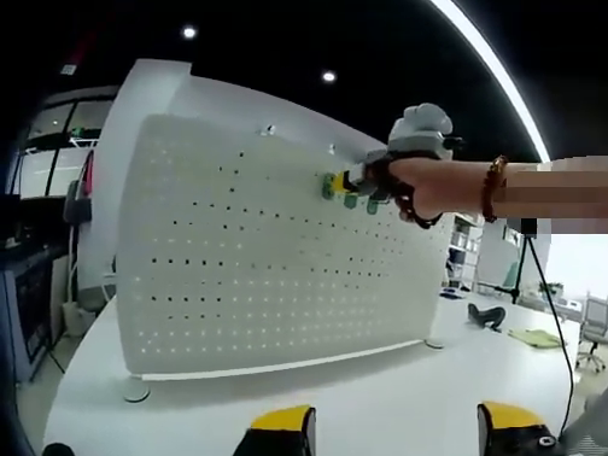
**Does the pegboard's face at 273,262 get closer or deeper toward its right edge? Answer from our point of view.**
Deeper.

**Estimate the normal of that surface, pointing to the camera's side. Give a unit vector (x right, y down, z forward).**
x=0.43, y=0.05, z=-0.90

